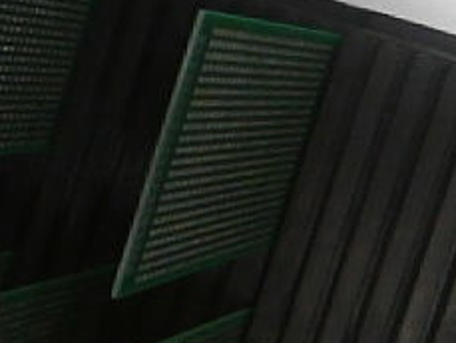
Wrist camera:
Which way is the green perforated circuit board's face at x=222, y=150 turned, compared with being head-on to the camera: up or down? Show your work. Normal (right, down, forward): (0.86, 0.34, -0.39)
Result: down
